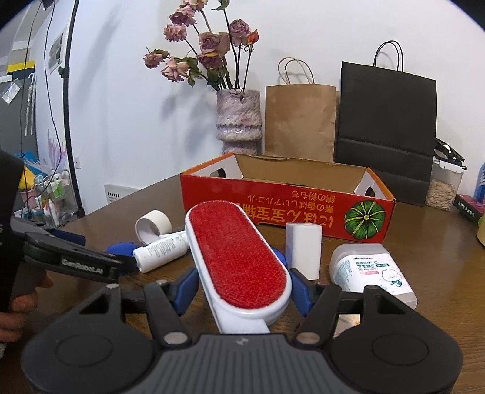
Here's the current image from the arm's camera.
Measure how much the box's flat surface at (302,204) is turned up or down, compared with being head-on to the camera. Down by 24°.
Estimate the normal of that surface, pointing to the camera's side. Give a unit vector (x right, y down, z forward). x=-0.34, y=0.37, z=-0.87
